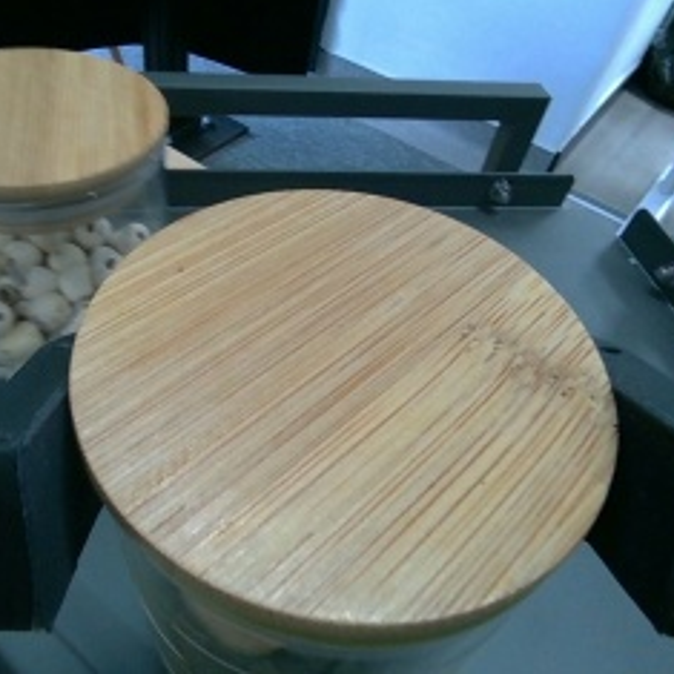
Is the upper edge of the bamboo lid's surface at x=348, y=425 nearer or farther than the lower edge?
farther

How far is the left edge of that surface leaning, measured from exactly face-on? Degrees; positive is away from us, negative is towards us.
-10

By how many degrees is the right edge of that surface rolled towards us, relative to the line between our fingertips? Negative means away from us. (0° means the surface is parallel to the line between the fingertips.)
-2

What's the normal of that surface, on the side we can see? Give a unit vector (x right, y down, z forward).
[0.13, -0.64, -0.75]

